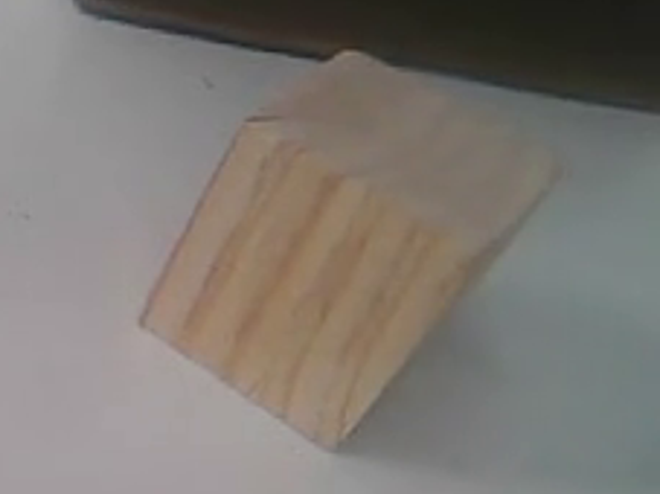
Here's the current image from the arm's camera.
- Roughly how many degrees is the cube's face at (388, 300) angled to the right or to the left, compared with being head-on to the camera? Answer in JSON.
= {"direction": "left", "degrees": 13}
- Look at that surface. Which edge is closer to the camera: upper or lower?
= upper
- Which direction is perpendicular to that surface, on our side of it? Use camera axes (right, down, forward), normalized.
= x=-0.25, y=0.15, z=-0.96
